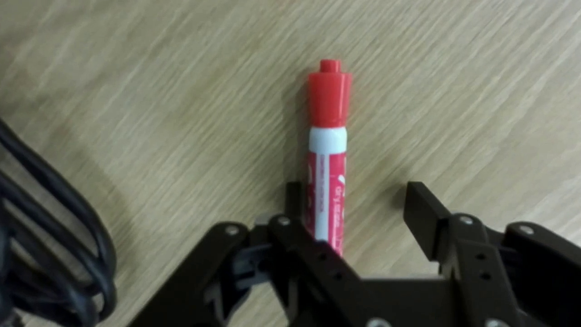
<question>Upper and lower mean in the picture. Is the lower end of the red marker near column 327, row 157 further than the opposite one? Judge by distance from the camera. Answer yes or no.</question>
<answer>yes</answer>
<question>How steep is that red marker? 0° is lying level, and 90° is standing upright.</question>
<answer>2 degrees</answer>
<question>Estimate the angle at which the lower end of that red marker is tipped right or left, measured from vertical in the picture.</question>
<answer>left by 2 degrees</answer>
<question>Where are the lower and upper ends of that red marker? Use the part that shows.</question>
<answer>column 324, row 254 and column 330, row 59</answer>
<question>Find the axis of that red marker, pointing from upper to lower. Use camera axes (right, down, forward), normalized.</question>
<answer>(0.00, 0.97, 0.26)</answer>
